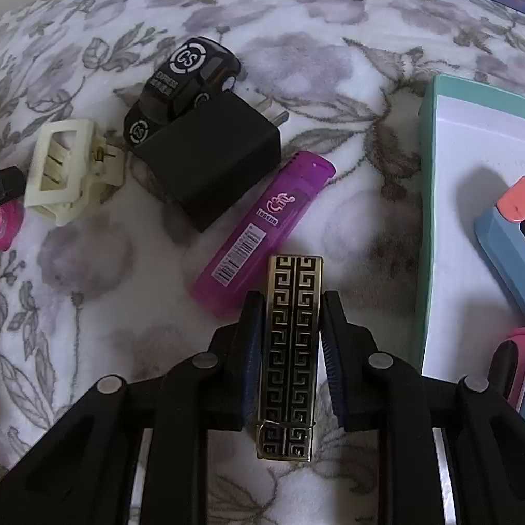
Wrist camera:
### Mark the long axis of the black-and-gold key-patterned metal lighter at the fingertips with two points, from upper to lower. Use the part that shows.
(299, 254) and (281, 461)

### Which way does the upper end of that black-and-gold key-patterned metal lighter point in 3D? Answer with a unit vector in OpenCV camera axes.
(0.11, -0.98, 0.18)

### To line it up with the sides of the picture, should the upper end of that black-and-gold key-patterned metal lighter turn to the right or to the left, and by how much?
turn it to the left by 5°

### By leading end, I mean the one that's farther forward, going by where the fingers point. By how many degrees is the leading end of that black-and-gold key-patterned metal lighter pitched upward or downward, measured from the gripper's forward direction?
upward by 56°

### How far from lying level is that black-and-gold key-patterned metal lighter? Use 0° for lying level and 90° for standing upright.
1°

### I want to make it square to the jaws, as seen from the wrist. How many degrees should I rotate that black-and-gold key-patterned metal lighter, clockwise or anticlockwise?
turn it anticlockwise by 6°

